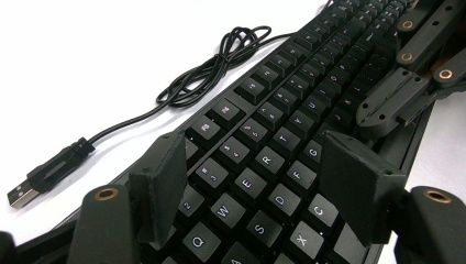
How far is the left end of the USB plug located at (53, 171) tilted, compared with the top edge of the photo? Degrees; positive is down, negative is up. 38
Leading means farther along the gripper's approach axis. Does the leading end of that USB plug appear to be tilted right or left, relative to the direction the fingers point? right
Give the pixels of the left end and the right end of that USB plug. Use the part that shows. (9, 204) and (89, 143)
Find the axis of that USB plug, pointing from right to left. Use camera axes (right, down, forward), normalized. (-0.62, 0.66, -0.43)
